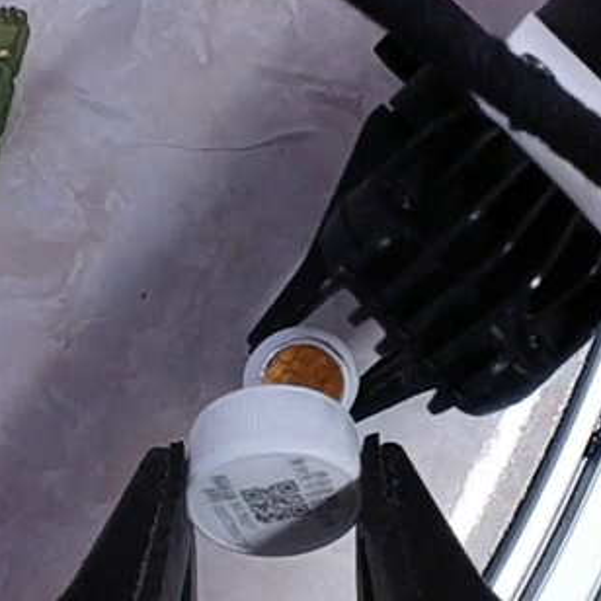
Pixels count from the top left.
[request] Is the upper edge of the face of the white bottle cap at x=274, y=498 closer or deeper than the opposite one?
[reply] closer
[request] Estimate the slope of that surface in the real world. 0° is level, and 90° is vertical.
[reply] 48 degrees
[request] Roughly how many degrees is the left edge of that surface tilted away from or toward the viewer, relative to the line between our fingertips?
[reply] 1 degree away
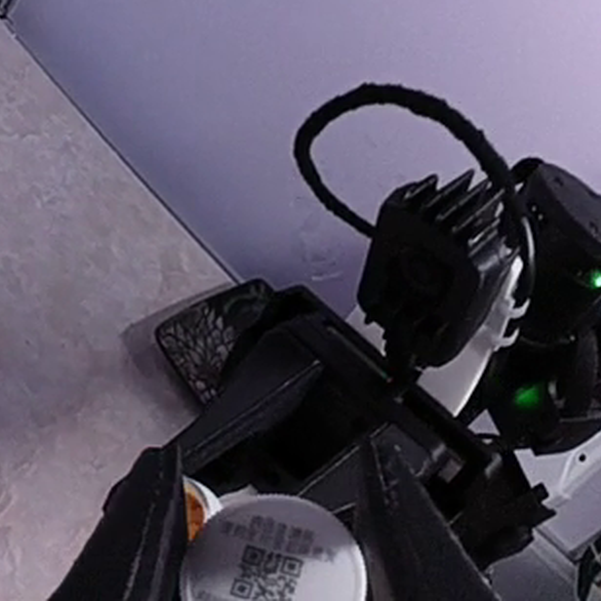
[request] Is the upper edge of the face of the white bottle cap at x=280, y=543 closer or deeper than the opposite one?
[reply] deeper
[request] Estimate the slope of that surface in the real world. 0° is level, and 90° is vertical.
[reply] 38 degrees
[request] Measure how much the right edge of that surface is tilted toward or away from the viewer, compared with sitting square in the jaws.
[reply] 3 degrees away
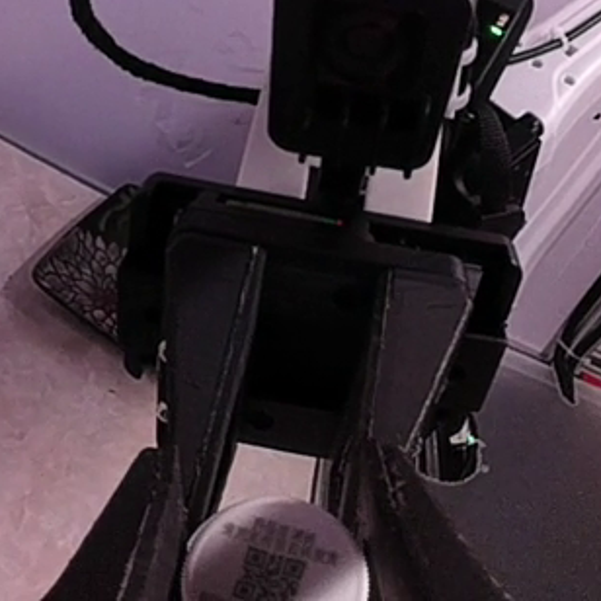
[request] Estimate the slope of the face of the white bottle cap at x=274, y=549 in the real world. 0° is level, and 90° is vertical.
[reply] 31 degrees
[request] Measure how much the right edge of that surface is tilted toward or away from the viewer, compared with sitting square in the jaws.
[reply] 4 degrees away
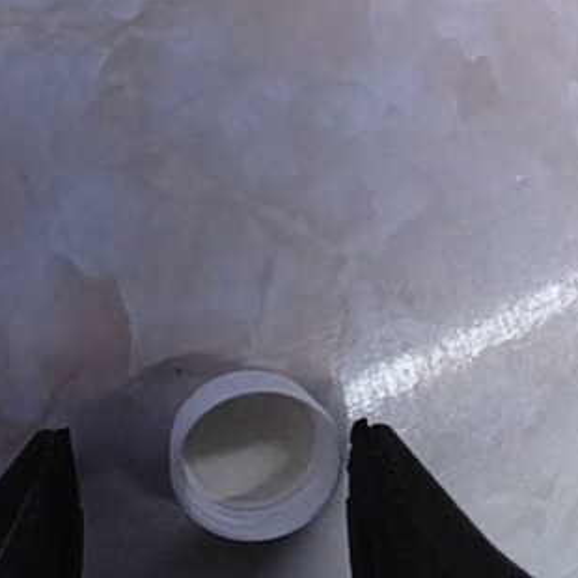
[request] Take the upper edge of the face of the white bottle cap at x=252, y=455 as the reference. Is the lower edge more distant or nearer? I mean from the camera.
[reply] more distant
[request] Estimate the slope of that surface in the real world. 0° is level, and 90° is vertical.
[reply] 1 degree
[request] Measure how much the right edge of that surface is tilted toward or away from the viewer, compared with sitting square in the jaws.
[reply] 5 degrees away
